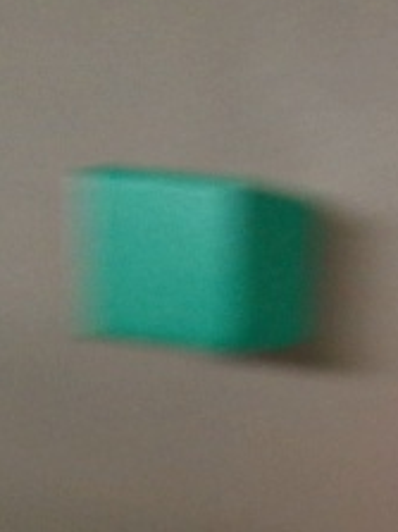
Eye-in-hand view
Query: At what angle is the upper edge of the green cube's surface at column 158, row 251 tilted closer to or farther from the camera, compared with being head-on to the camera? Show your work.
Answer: Normal (right, down, forward): x=-0.52, y=0.06, z=-0.85
Result: 3° closer
